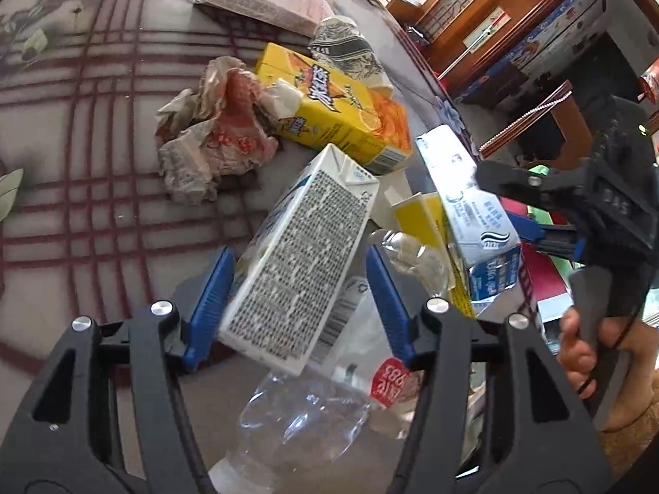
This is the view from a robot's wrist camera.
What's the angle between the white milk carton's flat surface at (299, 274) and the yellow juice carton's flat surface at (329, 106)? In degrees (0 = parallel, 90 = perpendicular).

4 degrees.

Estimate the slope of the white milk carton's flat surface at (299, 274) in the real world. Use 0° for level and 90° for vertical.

5 degrees.

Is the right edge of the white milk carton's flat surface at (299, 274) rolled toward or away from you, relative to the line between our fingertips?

Away from me.

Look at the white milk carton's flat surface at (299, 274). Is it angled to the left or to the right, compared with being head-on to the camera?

To the right.

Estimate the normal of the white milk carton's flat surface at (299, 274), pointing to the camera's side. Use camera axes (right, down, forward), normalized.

x=0.57, y=-0.20, z=-0.79

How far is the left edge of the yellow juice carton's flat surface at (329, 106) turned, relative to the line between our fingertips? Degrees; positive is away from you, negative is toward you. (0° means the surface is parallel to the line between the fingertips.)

-26

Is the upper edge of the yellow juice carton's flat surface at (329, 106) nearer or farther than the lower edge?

Farther.

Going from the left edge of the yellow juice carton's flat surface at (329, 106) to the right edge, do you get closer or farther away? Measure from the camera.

Farther away.

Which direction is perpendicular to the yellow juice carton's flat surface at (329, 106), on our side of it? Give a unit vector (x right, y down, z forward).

x=0.53, y=-0.25, z=-0.81

